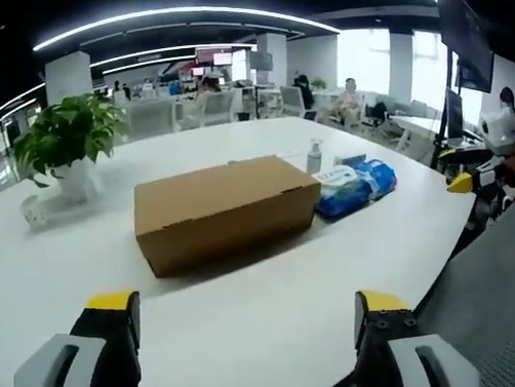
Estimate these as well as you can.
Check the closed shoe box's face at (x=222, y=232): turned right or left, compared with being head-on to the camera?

Right

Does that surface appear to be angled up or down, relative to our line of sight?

Down

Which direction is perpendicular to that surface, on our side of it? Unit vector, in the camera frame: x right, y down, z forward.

[0.46, 0.46, -0.76]

